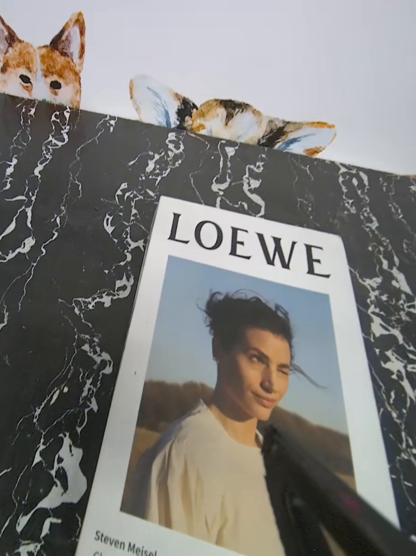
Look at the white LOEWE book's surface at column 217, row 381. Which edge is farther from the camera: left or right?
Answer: right
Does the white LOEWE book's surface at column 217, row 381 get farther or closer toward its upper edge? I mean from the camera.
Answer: farther
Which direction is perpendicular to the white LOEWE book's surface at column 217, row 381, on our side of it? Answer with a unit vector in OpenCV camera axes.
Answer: x=0.30, y=-0.54, z=-0.79
